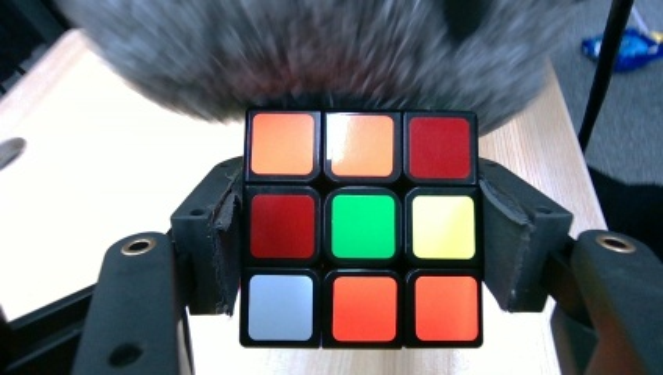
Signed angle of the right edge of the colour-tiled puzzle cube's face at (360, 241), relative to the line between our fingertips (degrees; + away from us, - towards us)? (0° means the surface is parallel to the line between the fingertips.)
0
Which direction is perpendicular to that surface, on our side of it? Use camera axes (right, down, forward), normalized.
(0.00, -0.10, -0.99)
